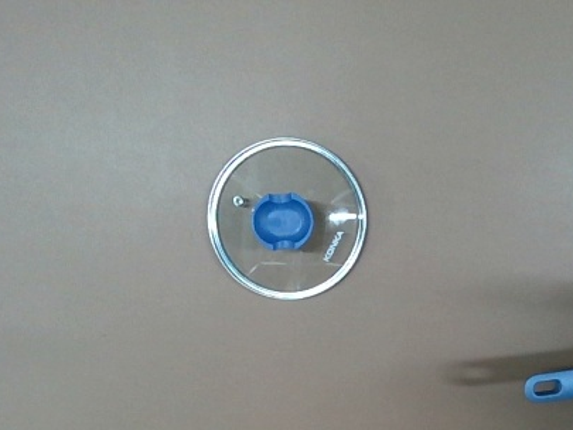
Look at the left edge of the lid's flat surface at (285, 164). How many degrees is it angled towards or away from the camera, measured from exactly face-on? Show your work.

Normal (right, down, forward): (-0.12, 0.01, -0.99)
Result: 7 degrees away

